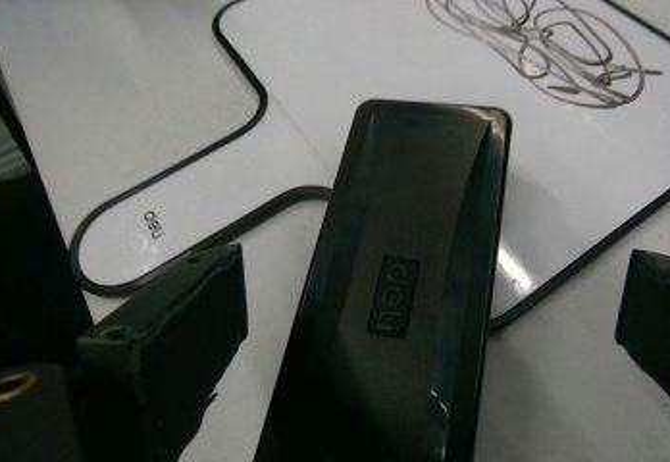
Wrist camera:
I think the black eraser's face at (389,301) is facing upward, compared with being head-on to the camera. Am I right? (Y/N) Y
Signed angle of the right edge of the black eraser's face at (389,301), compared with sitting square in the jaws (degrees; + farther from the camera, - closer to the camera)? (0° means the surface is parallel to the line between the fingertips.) -6
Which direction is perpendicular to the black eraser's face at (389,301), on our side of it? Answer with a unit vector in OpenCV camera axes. (-0.21, -0.41, -0.89)
